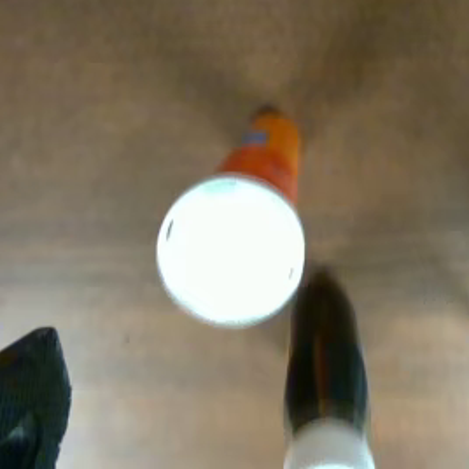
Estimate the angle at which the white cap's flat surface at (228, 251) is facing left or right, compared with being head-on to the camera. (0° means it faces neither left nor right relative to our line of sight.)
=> 8° left
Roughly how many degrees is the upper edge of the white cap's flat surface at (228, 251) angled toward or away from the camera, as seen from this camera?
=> 19° toward
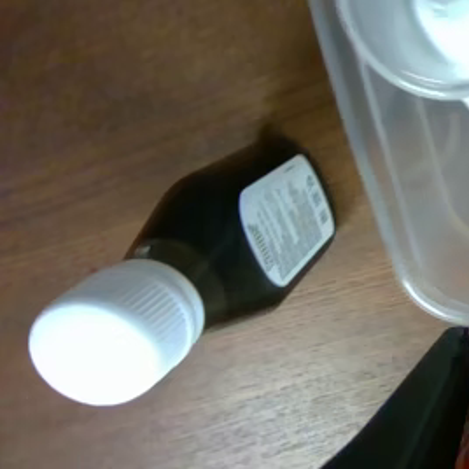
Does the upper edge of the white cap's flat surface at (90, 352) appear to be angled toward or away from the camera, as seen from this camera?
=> toward
